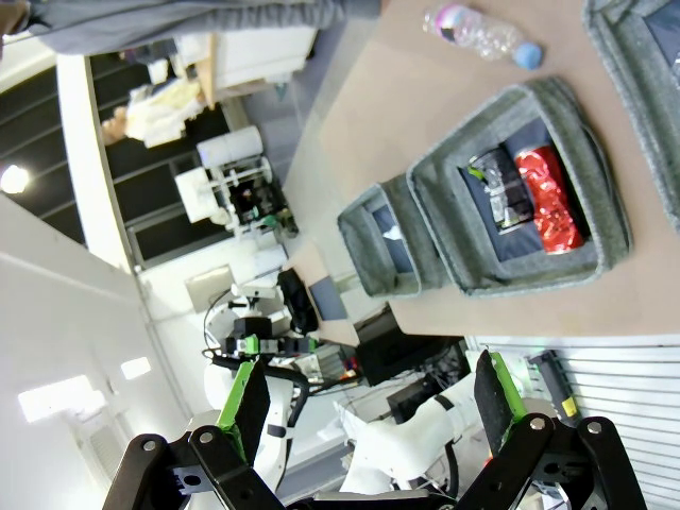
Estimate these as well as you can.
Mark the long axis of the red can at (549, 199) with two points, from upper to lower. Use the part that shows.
(534, 146) and (562, 253)

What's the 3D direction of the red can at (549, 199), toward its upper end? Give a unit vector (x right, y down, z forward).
[-0.31, -0.95, -0.09]

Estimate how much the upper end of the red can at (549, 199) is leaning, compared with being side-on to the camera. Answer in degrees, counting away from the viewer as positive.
-6

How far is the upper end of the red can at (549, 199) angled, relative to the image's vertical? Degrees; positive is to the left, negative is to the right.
15

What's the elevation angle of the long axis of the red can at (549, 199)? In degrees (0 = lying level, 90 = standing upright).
2 degrees

